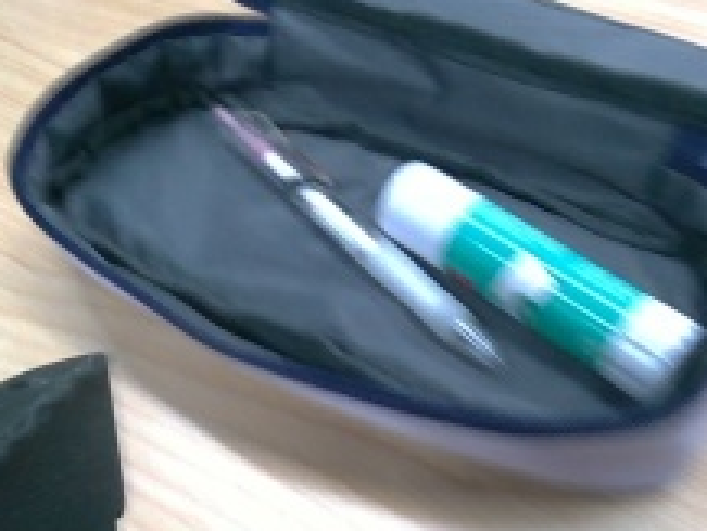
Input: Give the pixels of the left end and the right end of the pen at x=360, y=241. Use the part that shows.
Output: x=210, y=108 and x=500, y=366
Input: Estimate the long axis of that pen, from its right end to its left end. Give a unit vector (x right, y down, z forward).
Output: x=-0.57, y=-0.53, z=0.62
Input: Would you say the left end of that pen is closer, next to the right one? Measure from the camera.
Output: No.
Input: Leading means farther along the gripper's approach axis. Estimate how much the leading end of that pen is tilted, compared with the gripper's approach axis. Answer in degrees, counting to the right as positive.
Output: -42
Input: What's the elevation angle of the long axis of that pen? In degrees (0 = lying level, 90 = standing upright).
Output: 5 deg.
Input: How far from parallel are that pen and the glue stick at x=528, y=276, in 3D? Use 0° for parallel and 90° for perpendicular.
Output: 10 deg.
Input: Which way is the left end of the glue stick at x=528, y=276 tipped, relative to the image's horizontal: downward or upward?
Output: Upward.
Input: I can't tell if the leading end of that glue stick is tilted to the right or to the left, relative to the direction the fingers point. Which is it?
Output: To the left.
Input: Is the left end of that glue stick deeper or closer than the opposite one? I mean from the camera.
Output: Deeper.
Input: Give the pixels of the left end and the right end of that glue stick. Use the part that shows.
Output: x=384, y=188 and x=680, y=368
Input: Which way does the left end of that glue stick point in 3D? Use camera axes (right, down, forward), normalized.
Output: x=-0.70, y=-0.48, z=0.52
